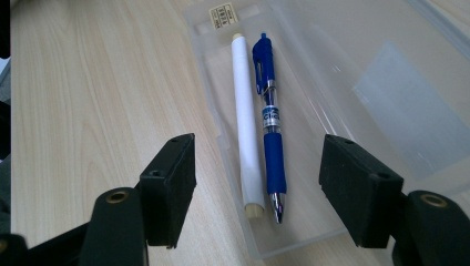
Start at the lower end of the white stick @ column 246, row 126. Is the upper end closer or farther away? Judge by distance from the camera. farther away
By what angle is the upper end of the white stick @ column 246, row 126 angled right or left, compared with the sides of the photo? 6° left
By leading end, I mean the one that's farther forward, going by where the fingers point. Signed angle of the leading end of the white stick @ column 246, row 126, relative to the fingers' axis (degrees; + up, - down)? 45
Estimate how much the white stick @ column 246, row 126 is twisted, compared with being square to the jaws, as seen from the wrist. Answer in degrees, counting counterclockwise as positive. 5
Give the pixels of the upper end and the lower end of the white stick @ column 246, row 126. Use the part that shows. column 237, row 33 and column 255, row 217
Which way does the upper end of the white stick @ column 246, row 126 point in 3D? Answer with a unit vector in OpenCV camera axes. (-0.06, -0.89, 0.45)
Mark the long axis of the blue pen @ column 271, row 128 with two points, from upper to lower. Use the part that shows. column 262, row 33 and column 280, row 223
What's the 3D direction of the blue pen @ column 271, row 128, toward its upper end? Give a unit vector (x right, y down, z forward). (-0.02, -0.90, 0.44)
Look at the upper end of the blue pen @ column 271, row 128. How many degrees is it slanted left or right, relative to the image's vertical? 5° left
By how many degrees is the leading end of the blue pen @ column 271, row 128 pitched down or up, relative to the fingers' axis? 46° up
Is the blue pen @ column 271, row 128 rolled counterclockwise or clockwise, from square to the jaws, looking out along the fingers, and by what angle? 2° counterclockwise
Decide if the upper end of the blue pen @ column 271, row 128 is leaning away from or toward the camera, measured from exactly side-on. away from the camera
